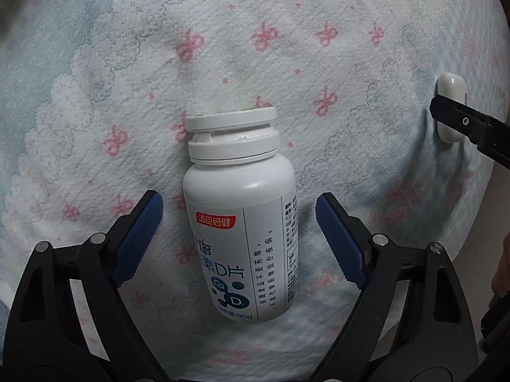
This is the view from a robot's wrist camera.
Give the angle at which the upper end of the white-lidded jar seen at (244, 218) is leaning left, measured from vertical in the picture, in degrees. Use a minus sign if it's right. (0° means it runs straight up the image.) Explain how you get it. Ends: upper (230, 111); lower (258, 322)
Result: 8
